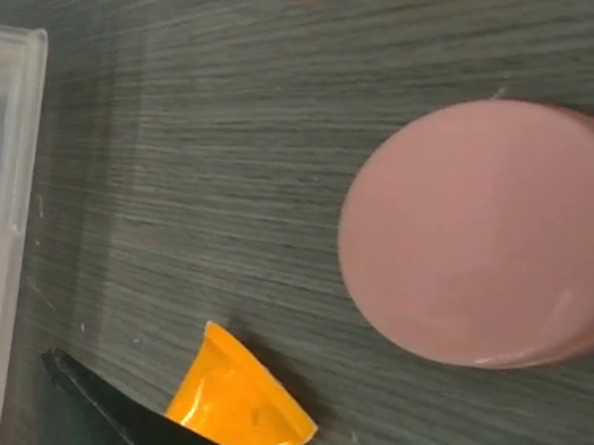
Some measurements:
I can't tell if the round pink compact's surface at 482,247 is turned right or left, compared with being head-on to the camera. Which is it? Left.
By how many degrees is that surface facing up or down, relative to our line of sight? 3 degrees up.
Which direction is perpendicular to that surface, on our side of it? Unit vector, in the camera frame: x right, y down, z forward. [-0.63, -0.06, -0.77]
